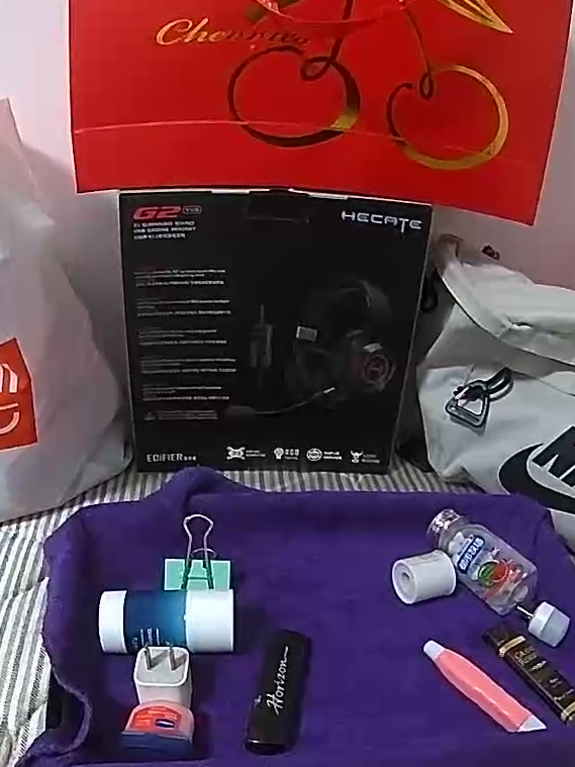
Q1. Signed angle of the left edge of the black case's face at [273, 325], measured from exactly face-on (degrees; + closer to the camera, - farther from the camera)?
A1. 5

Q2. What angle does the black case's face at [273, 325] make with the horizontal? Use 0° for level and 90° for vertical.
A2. 89 deg.

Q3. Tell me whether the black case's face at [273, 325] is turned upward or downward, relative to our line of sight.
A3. Down.

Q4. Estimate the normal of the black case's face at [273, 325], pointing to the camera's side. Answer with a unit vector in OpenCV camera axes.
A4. x=0.10, y=0.42, z=-0.90

